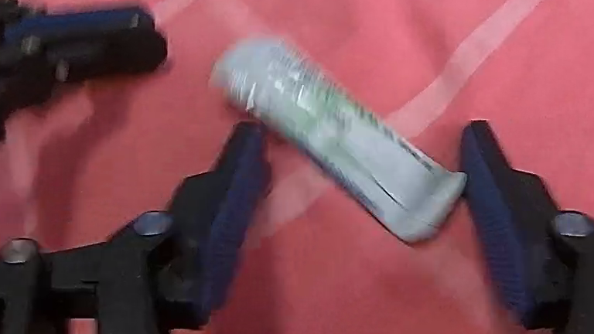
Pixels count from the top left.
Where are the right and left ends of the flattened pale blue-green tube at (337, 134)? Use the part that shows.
(446, 221) and (232, 42)
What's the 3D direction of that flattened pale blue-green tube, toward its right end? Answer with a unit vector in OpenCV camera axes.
(0.66, 0.63, -0.40)
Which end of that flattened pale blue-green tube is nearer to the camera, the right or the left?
right
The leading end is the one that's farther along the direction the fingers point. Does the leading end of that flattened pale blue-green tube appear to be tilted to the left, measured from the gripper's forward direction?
yep
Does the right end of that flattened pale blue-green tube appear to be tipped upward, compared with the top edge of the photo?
nope
